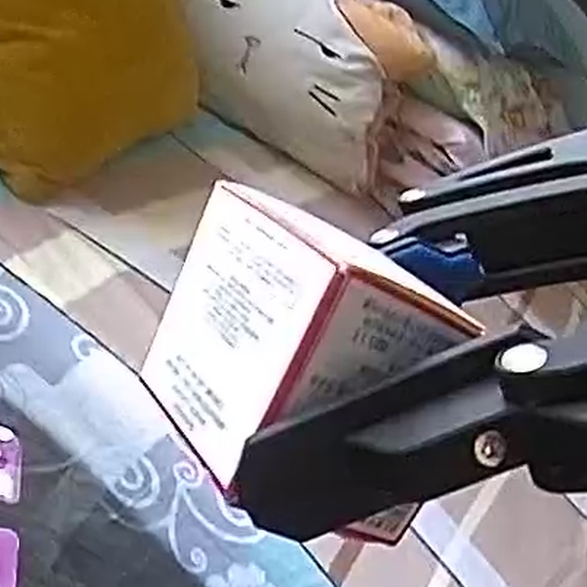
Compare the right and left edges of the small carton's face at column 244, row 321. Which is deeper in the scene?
Left.

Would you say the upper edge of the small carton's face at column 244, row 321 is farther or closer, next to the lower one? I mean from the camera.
Farther.

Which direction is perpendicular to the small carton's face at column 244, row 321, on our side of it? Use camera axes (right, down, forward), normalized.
(-0.77, -0.28, -0.58)

